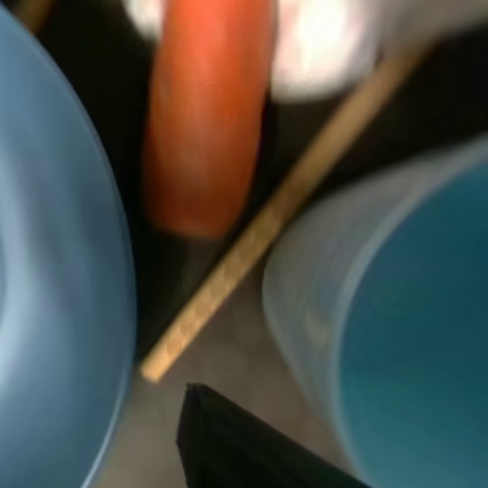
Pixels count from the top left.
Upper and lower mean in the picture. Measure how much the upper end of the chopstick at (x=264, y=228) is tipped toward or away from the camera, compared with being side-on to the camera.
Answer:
Toward by 2 degrees
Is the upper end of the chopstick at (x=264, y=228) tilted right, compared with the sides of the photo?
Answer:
Yes
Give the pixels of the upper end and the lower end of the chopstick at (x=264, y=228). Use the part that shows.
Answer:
(x=414, y=39) and (x=145, y=379)
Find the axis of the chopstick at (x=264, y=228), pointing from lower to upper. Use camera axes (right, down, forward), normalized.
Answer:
(0.57, -0.82, -0.07)
